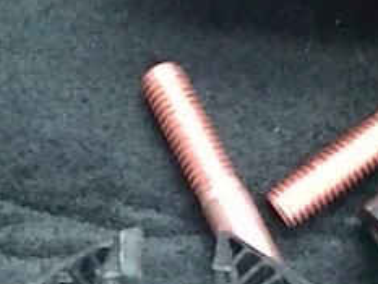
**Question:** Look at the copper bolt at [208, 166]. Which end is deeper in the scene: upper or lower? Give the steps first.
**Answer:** Ends: upper [152, 68]; lower [266, 266]
Axis, lower to upper (right, down, forward): (-0.48, -0.84, 0.26)
Result: upper

